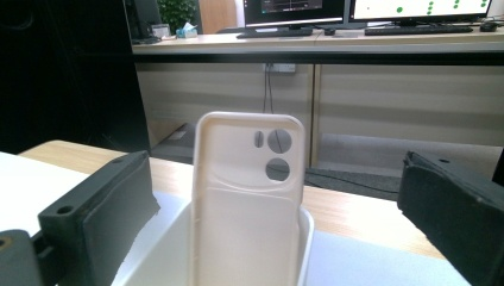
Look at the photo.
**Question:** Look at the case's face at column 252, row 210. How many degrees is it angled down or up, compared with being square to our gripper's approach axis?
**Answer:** 15° up

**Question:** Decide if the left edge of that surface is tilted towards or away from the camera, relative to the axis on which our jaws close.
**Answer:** Away

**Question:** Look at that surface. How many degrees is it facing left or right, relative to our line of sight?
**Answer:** 16° left

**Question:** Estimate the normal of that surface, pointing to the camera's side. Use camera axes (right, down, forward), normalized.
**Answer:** [-0.26, 0.05, -0.96]

